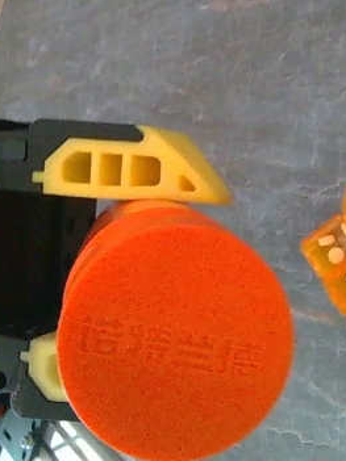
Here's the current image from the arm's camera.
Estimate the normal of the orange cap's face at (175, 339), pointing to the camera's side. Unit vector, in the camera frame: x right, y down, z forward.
[0.10, 0.14, -0.98]
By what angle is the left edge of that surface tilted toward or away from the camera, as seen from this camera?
toward by 6°
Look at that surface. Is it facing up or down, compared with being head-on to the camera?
down
